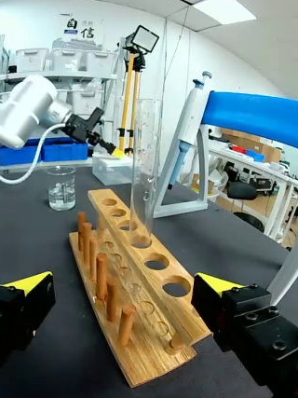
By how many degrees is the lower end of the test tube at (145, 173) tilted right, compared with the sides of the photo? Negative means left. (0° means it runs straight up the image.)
-5
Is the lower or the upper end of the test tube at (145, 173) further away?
The lower end.
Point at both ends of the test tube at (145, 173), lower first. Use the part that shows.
(138, 247) and (150, 99)
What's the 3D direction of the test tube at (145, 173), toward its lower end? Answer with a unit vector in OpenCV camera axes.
(-0.10, 0.91, 0.41)
